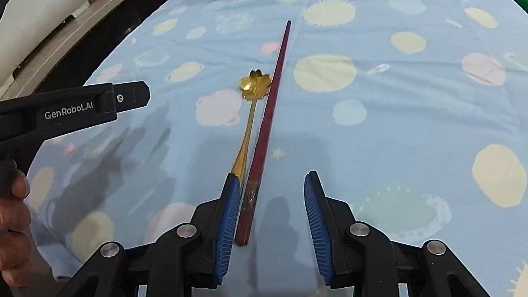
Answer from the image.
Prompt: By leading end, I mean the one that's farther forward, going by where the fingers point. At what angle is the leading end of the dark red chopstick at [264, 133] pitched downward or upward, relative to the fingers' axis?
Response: 34 degrees up

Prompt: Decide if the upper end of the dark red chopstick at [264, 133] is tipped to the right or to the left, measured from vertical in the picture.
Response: right

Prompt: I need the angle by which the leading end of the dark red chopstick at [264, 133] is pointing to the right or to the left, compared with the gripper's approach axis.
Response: 11 degrees right

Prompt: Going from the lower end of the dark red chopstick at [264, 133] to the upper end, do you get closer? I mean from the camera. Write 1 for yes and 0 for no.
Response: 0

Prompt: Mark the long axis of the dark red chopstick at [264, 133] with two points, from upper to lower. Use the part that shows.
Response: [289, 20] and [240, 245]

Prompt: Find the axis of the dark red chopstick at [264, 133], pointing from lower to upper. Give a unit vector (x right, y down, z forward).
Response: (0.17, -0.82, 0.55)

